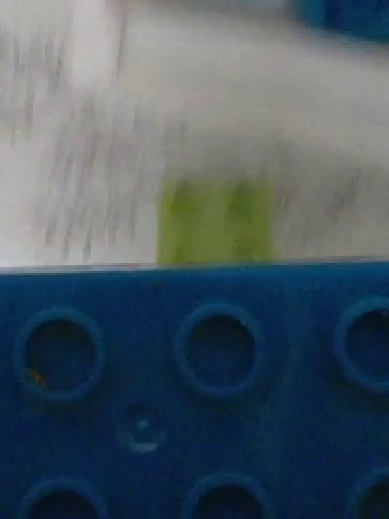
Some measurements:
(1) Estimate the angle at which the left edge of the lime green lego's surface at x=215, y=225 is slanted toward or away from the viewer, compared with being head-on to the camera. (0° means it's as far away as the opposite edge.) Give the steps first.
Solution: Normal (right, down, forward): (0.00, -0.23, -0.97)
Result: 1 deg toward
